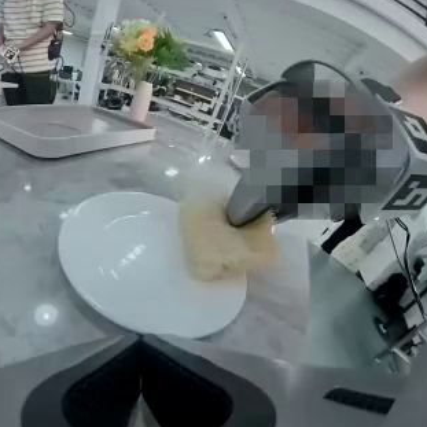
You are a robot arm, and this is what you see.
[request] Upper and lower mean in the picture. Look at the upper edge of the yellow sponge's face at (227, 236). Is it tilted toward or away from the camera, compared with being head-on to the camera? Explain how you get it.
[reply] Normal (right, down, forward): (0.10, -0.52, -0.85)
Result: away from the camera
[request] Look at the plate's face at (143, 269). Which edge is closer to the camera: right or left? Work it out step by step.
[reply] Normal (right, down, forward): (0.44, -0.79, -0.42)
Result: the left edge
